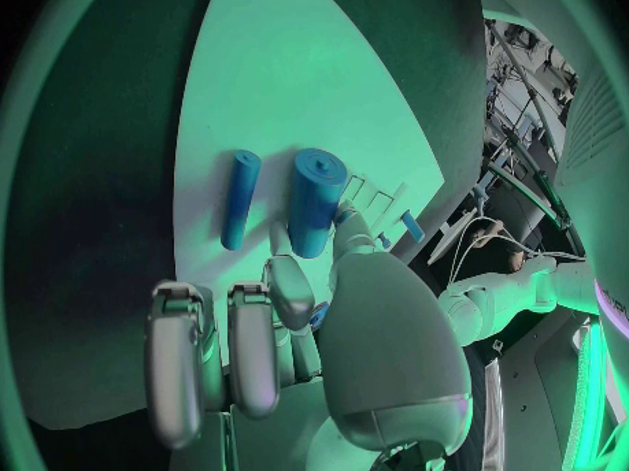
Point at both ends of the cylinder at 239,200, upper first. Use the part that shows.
250,152 and 229,249
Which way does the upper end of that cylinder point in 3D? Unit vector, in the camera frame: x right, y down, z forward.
[0.45, -0.73, -0.52]
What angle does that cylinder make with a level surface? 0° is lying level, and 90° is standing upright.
0°
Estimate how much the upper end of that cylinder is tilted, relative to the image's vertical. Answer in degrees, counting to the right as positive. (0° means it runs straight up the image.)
12
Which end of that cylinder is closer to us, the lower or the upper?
Upper
